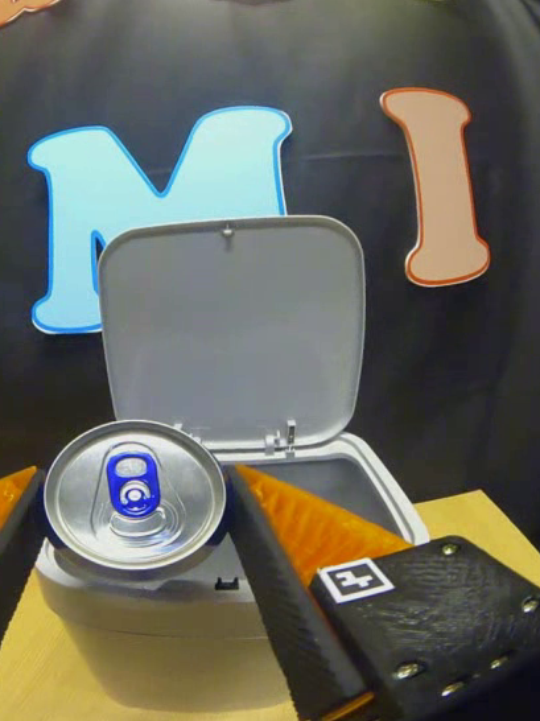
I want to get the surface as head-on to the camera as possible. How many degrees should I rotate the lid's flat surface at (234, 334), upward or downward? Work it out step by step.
Normal (right, down, forward): [0.12, 0.37, -0.92]
Result: Turn it 18° up

